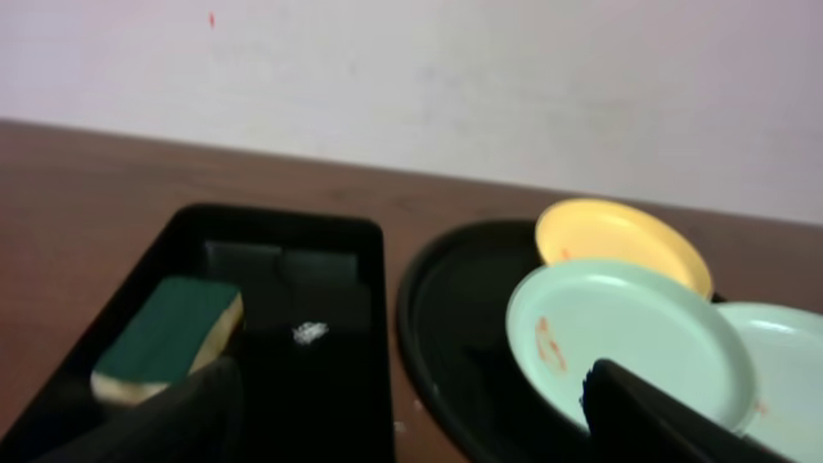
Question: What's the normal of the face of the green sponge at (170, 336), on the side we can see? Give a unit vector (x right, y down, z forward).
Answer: x=0.14, y=-0.81, z=-0.57

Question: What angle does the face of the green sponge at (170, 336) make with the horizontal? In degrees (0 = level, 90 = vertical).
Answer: 3 degrees

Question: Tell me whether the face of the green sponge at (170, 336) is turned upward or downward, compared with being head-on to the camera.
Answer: up

